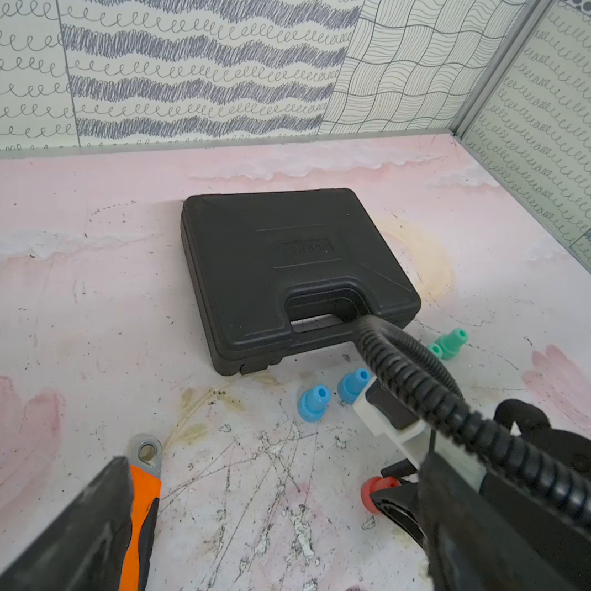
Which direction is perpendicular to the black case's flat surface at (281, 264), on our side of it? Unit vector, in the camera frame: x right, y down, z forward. [0.28, -0.56, -0.78]
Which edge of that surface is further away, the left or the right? right
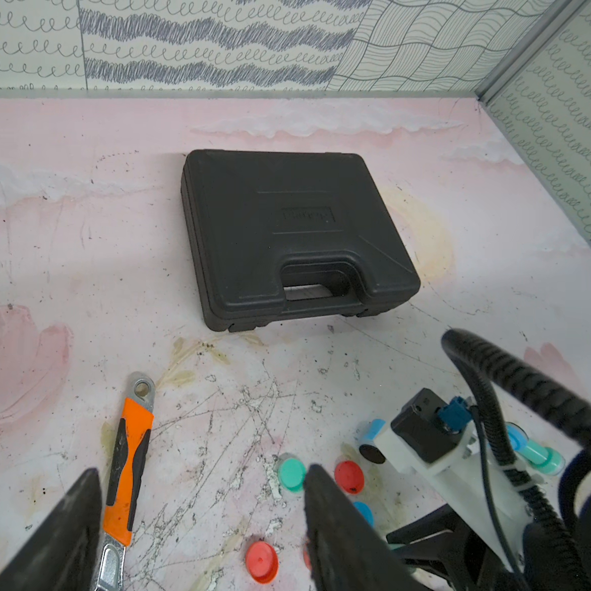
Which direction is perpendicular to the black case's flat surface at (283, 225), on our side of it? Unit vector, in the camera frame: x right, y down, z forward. [0.41, -0.43, -0.81]
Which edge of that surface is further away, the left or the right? right
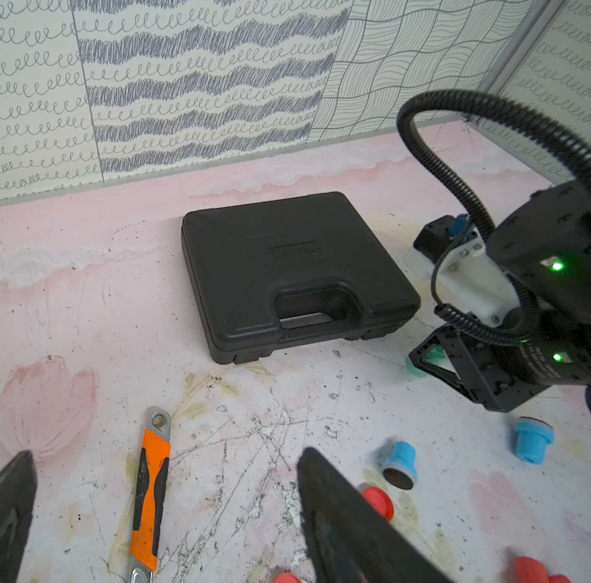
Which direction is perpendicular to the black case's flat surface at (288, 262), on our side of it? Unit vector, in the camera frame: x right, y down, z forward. [0.28, -0.57, -0.77]
